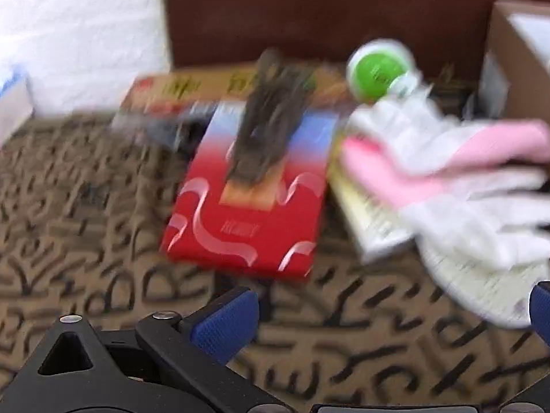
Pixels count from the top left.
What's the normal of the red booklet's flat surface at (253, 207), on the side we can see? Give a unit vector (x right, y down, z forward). [-0.06, -0.55, -0.83]
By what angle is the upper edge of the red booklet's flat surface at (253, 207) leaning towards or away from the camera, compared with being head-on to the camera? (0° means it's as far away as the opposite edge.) away by 33 deg
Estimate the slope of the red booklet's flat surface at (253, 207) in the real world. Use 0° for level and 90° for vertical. 13 deg
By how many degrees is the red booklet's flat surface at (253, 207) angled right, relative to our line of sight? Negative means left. -7
